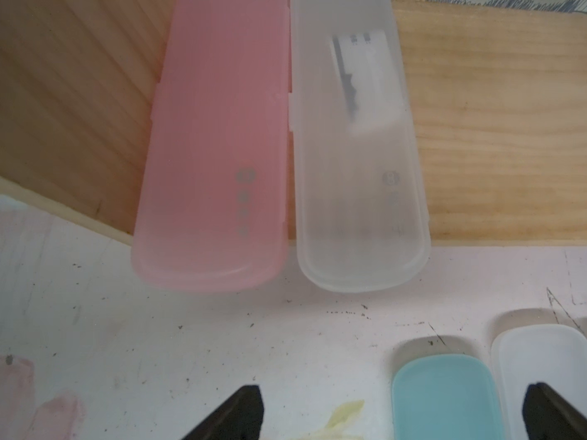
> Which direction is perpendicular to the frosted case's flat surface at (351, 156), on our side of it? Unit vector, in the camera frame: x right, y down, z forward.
x=-0.27, y=-0.36, z=-0.89
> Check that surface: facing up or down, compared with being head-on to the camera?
Up
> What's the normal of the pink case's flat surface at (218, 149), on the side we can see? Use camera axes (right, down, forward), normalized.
x=-0.23, y=-0.38, z=-0.90
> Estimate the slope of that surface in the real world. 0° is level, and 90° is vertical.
1°
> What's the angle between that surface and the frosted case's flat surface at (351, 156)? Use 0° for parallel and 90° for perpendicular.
2°
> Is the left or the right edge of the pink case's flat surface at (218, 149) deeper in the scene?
The left edge
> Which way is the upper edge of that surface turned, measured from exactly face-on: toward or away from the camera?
Away from the camera
